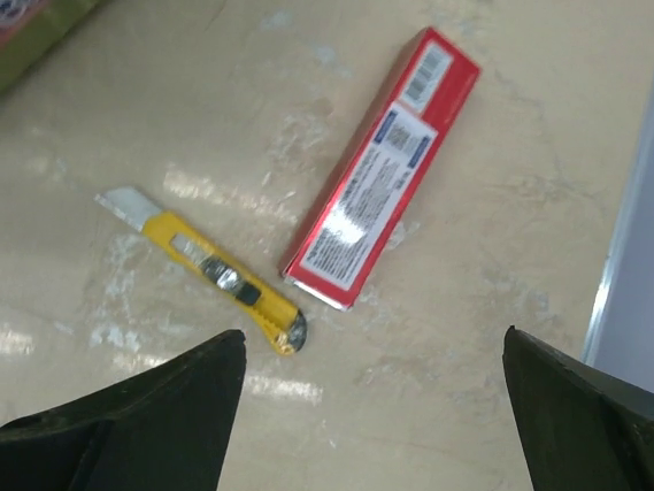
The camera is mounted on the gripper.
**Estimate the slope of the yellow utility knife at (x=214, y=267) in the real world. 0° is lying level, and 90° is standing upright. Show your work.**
Ends: left (x=108, y=184); right (x=307, y=339)
Axis, right to left (right, down, forward): (-0.76, -0.64, -0.10)
Up: (0.22, 0.03, -0.98)
Result: 5°

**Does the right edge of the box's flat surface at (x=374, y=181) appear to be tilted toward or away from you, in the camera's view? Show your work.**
Normal (right, down, forward): (0.21, 0.04, -0.98)
Result: Away

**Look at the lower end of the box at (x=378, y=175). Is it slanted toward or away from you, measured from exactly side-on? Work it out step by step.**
Ends: lower (x=313, y=295); upper (x=452, y=41)
Axis, upper to lower (right, down, forward): (-0.48, 0.88, -0.07)
Result: Toward

